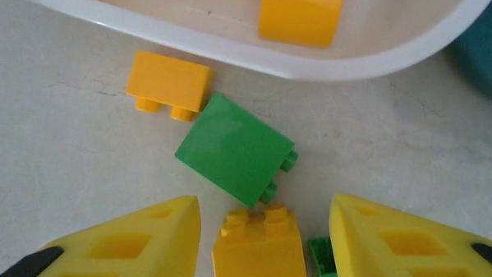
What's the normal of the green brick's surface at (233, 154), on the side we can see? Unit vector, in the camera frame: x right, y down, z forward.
[-0.07, 0.09, -0.99]
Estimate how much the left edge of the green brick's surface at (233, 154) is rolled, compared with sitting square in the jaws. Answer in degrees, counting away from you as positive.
1
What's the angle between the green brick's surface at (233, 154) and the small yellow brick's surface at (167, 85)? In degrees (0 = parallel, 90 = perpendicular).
1 degree
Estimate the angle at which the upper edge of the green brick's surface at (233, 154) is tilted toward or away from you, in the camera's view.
Toward by 8 degrees
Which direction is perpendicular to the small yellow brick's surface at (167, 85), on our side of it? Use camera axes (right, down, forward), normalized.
[-0.08, 0.10, -0.99]
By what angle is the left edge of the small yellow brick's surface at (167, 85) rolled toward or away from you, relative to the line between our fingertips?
Away by 2 degrees
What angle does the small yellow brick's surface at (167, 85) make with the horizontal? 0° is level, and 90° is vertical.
1 degree
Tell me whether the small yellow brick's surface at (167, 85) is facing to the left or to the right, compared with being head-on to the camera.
Left
